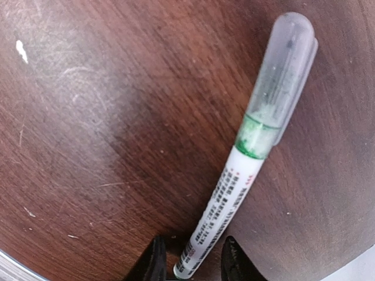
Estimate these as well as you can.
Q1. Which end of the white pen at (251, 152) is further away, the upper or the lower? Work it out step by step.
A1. Ends: upper (304, 15); lower (179, 278)
Axis, lower to upper (right, down, forward): x=0.28, y=-0.87, z=-0.41
Result: Lower

